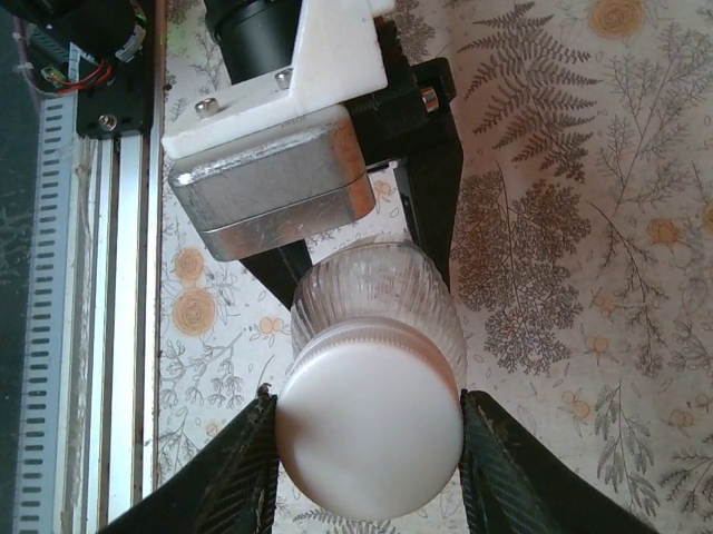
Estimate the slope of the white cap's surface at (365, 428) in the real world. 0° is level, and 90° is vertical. 16 degrees
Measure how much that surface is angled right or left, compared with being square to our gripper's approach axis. left by 3 degrees
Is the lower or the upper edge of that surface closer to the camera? upper
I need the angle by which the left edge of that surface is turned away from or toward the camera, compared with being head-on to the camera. away by 3 degrees
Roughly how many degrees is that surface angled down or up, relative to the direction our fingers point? up by 20 degrees
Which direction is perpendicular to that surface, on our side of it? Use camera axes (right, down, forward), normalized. (-0.06, 0.11, -0.99)
